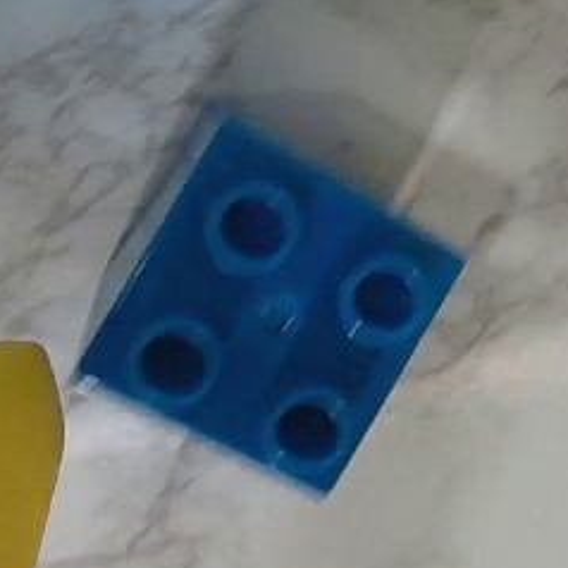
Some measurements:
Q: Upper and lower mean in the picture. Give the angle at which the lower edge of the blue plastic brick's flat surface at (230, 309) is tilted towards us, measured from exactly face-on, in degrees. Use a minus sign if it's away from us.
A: -16
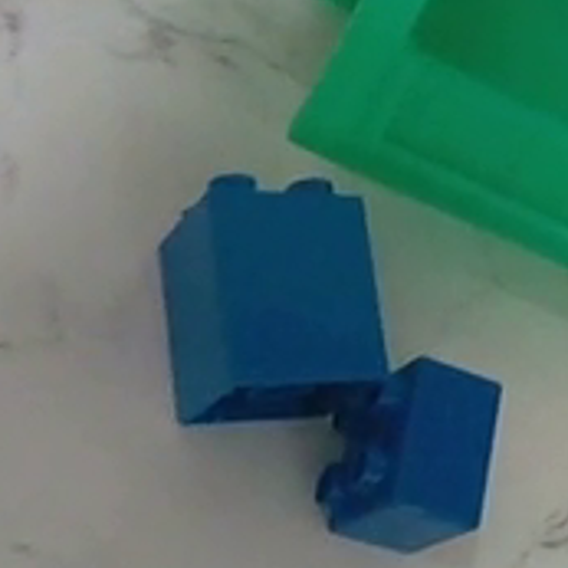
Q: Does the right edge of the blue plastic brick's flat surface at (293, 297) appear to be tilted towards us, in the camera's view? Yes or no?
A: no
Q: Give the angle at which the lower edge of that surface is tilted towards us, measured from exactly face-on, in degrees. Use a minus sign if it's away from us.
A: 20
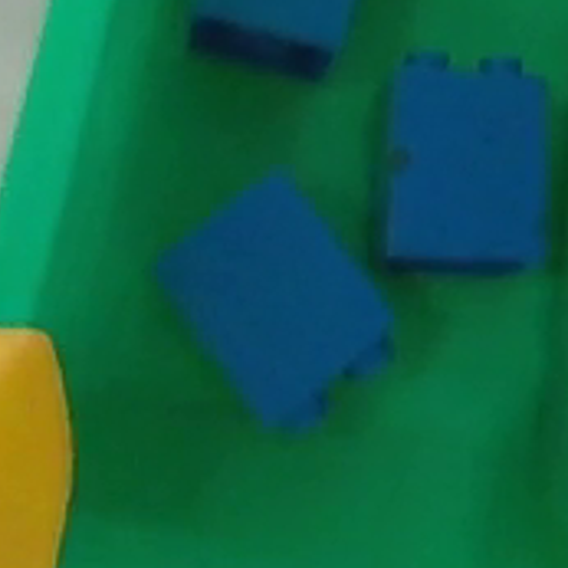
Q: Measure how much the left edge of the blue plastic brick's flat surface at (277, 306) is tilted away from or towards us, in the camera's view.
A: towards by 3°
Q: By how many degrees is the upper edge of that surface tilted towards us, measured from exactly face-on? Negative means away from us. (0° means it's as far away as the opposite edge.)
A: -3
